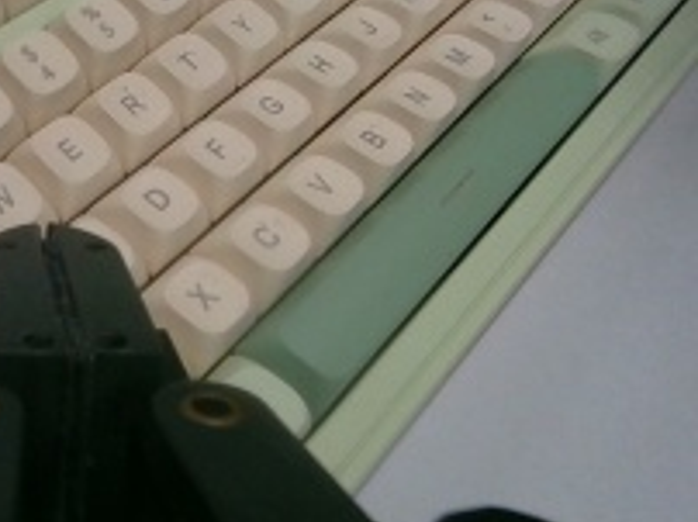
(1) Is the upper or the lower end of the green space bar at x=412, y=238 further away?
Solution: the upper end
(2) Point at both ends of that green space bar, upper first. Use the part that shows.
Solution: x=585, y=55 and x=270, y=390
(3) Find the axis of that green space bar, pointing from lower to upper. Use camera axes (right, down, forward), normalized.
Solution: x=0.49, y=-0.56, z=0.67
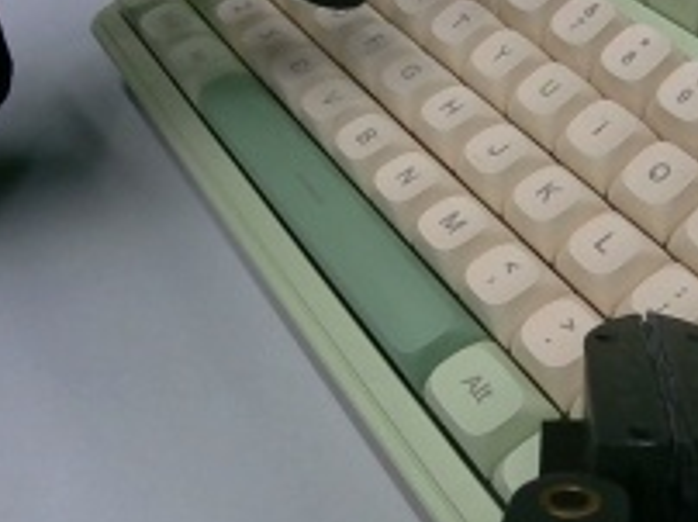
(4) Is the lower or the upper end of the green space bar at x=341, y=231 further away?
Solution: the upper end
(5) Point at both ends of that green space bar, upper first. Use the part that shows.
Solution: x=213, y=81 and x=454, y=364
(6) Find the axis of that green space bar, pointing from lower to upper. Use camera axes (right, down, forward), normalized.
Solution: x=-0.45, y=-0.56, z=0.70
